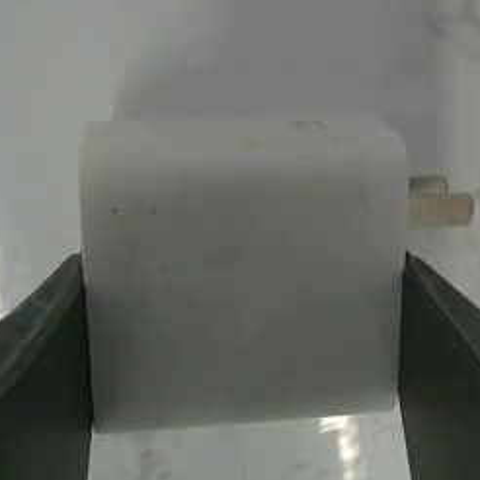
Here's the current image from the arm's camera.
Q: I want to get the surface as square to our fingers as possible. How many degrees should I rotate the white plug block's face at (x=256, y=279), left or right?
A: Turn it 10 deg left.
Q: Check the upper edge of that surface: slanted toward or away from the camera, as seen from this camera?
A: Toward the camera.
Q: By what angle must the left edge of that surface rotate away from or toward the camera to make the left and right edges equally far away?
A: Turn it 8 deg away from the camera.
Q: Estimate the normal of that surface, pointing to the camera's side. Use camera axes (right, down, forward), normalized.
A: (0.11, 0.22, -0.97)
